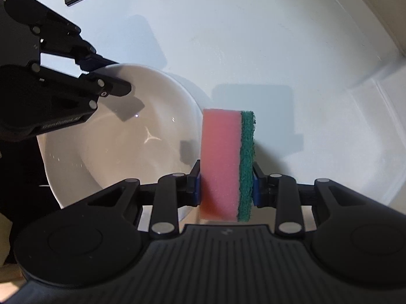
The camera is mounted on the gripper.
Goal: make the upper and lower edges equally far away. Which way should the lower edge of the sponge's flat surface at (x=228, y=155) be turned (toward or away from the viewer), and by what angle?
Turn it 1° toward the viewer
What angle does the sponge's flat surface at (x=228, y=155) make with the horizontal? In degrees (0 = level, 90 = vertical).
13°
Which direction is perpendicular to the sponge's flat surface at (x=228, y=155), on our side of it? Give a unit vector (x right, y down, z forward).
[-0.13, -0.01, -0.99]
